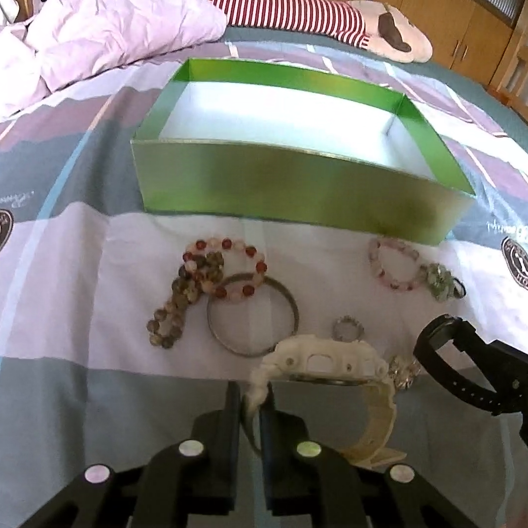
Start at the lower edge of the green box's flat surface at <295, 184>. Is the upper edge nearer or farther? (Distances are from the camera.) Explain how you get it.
Normal (right, down, forward): (-0.02, 0.82, -0.57)
Result: nearer
